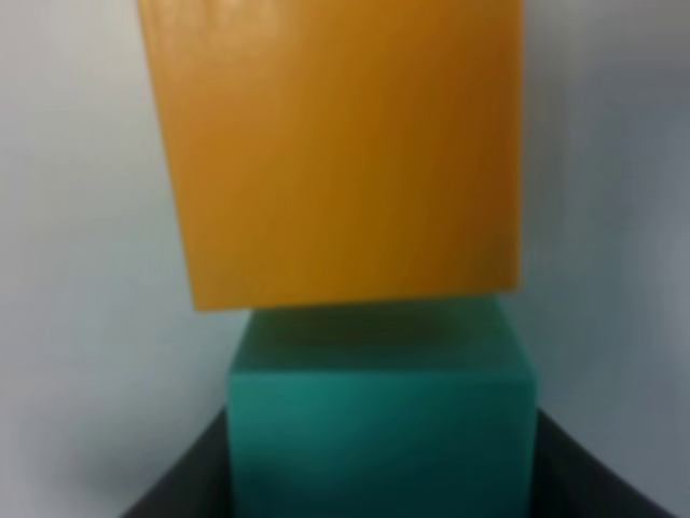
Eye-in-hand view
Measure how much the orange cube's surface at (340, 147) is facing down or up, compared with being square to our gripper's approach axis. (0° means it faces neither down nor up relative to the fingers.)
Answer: Up by 5°.
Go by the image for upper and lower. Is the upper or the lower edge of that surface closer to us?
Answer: The upper edge.
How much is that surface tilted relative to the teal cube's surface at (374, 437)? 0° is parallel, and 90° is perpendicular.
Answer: 3°.
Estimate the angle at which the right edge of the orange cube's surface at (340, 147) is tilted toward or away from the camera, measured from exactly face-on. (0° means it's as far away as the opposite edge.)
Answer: Away from the camera by 1°.
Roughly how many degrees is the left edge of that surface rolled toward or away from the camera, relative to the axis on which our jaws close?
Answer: 0°.
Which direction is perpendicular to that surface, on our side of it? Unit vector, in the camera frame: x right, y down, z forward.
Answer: x=0.03, y=0.31, z=-0.95
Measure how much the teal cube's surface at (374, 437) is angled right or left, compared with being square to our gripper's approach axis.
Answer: Left by 3°.
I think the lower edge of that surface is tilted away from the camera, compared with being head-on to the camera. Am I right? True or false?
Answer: True.
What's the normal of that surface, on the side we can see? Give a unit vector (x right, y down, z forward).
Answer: x=-0.02, y=0.28, z=-0.96
